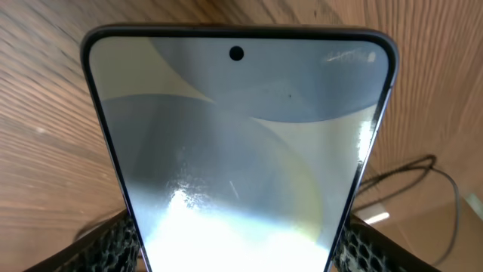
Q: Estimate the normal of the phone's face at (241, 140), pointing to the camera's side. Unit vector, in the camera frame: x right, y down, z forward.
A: (-0.04, 0.47, -0.88)
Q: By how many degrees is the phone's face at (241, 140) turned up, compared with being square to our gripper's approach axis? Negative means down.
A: -2
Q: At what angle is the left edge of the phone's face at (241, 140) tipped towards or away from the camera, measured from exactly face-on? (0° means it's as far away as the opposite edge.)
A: 3° away from the camera
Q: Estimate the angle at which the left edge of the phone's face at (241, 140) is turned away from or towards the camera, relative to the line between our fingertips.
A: 2° away from the camera
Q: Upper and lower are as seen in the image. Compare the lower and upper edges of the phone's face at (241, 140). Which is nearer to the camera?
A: the upper edge
